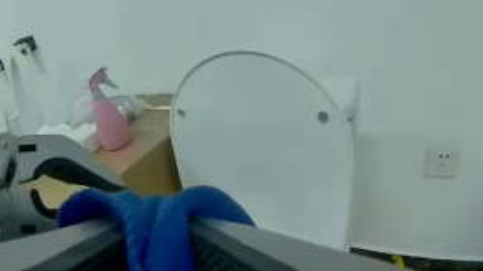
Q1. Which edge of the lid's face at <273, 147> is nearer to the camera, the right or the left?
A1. Right.

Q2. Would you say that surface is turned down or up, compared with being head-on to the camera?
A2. Down.

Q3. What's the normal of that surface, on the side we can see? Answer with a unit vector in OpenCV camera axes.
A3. (-0.48, 0.42, -0.77)

